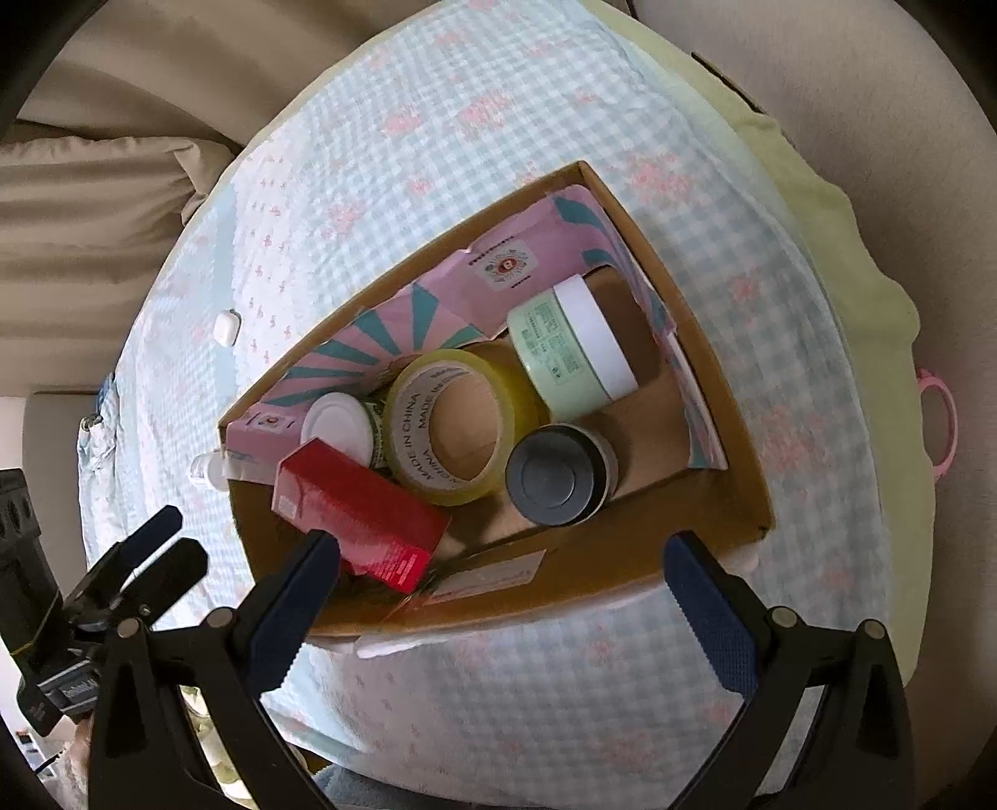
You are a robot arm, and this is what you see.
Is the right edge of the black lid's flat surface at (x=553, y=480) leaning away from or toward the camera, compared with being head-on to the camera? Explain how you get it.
Normal (right, down, forward): x=-0.38, y=-0.05, z=-0.93
Result: toward the camera
